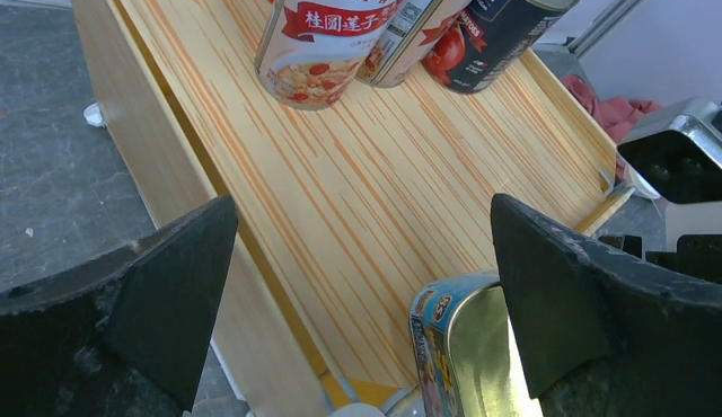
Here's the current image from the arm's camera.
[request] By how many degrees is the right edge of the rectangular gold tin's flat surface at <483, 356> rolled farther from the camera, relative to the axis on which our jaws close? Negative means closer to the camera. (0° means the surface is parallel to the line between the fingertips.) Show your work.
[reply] Normal (right, down, forward): [0.09, -0.08, -0.99]
Line between the fingertips: [1.00, -0.01, -0.01]
Result: 6
